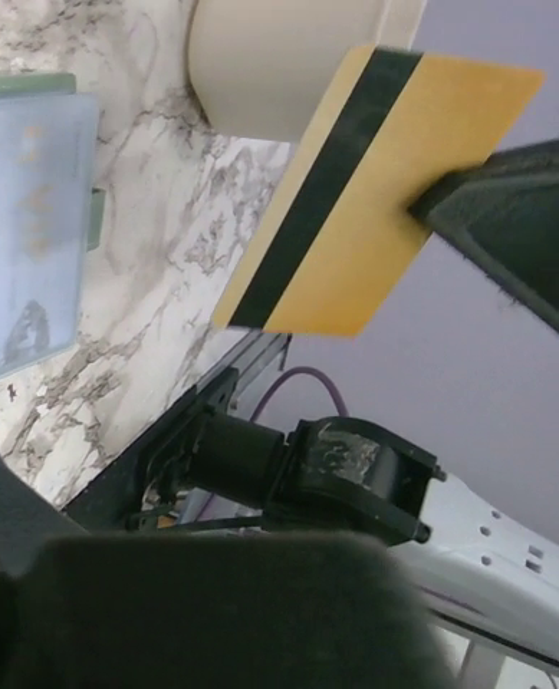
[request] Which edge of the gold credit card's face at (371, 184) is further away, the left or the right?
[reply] the right edge
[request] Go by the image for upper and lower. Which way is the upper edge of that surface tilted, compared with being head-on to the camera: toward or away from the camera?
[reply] toward the camera
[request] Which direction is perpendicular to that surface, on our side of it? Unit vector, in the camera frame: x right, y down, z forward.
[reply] (0.31, 0.66, -0.69)
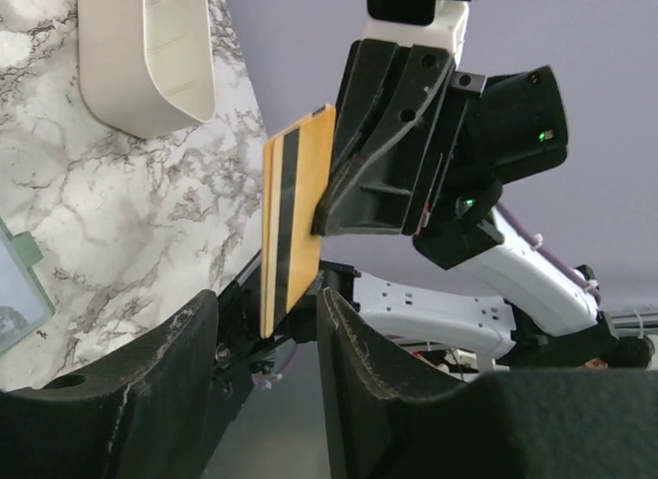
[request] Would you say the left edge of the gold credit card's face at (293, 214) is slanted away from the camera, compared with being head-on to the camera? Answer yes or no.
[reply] no
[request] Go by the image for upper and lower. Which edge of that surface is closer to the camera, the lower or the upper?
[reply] the upper edge
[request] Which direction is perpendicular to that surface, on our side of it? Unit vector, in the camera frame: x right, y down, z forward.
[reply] (0.90, 0.27, -0.34)
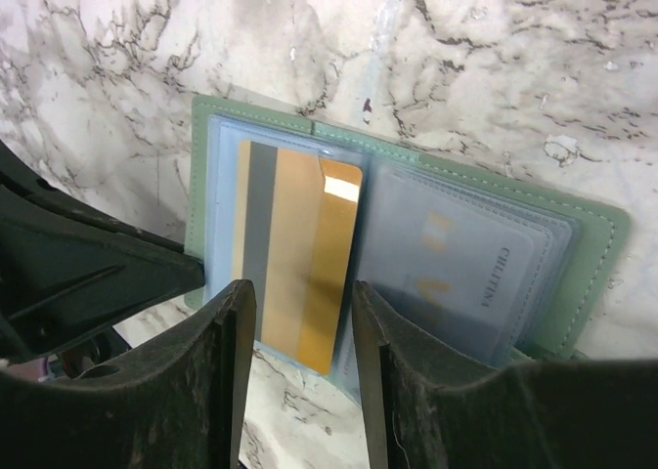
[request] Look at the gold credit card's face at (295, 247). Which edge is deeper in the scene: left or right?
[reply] the left edge
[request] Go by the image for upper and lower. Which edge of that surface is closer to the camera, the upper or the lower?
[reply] the upper edge
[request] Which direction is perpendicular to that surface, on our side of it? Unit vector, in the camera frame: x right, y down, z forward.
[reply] (-0.54, 0.22, -0.81)
